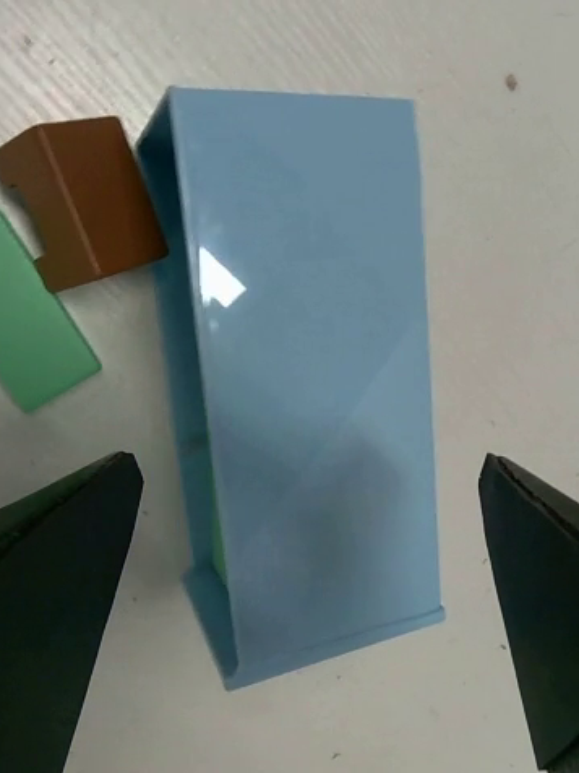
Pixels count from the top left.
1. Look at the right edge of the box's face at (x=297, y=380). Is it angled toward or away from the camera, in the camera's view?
Away from the camera
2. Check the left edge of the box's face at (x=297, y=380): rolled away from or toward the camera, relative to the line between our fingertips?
Toward the camera
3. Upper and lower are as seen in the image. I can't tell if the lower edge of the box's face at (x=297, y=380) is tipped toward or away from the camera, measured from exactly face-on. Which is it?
Away from the camera
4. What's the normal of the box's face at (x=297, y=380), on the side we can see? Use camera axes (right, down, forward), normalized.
(0.33, 0.15, -0.93)
